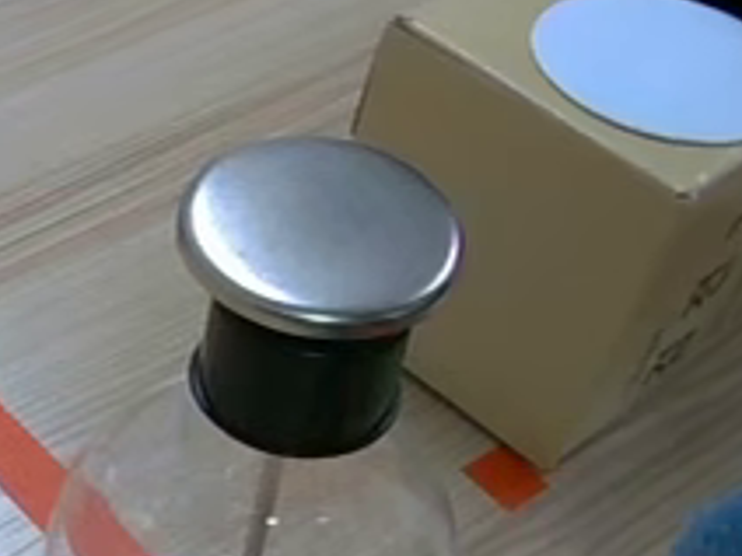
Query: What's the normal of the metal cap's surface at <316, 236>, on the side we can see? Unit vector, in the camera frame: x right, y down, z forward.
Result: (0.18, -0.66, -0.73)
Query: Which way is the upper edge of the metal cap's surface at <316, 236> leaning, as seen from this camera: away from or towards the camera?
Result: away
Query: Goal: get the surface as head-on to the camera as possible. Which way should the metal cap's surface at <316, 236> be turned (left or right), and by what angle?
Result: turn it 12° left
